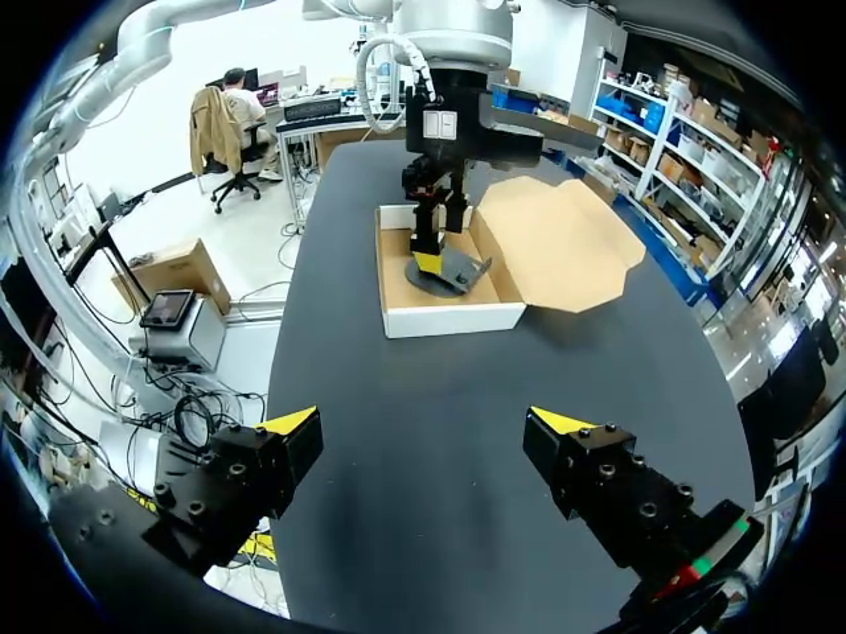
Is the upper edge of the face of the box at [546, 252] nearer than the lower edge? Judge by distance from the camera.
No
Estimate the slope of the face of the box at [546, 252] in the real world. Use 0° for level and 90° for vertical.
24 degrees
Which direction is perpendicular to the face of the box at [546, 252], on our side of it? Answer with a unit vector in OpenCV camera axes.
x=-0.30, y=-0.47, z=-0.83
